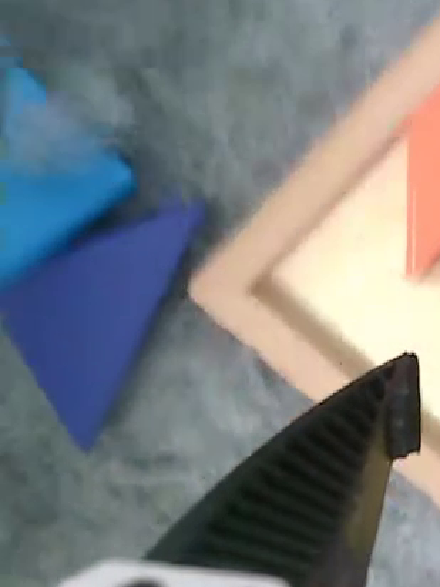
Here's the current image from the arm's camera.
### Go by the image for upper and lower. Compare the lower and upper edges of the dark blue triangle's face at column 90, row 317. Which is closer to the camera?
The upper edge

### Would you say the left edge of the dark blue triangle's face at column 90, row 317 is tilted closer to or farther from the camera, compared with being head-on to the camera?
Farther from the camera

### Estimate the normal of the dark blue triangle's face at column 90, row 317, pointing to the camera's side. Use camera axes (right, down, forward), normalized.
[-0.29, 0.23, -0.93]

